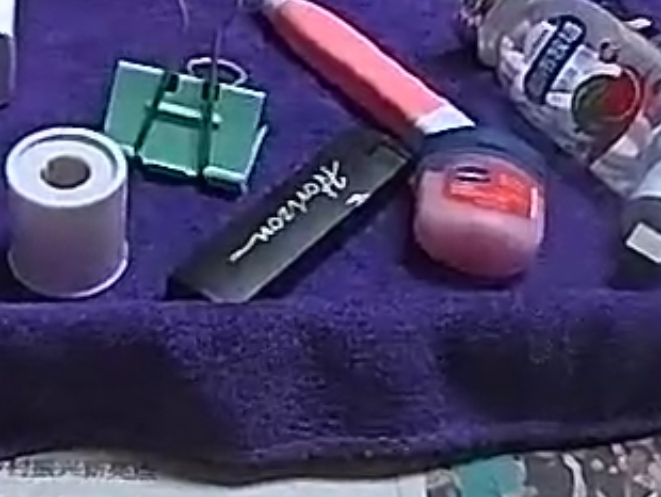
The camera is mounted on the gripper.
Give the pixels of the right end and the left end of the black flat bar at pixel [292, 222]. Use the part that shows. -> [400, 138] and [184, 307]
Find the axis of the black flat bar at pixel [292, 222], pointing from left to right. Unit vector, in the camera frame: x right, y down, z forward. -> x=0.62, y=-0.51, z=0.60
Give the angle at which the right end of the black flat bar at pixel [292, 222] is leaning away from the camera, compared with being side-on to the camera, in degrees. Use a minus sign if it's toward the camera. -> 37
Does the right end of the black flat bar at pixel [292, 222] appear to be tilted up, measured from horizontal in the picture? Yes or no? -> yes
